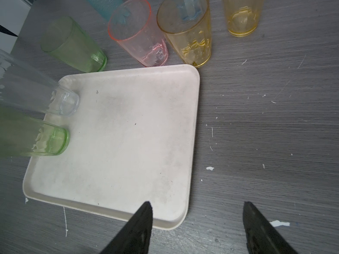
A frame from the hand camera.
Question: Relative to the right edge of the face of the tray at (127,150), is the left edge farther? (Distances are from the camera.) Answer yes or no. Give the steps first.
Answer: Normal (right, down, forward): x=-0.43, y=-0.25, z=-0.87
Result: Yes

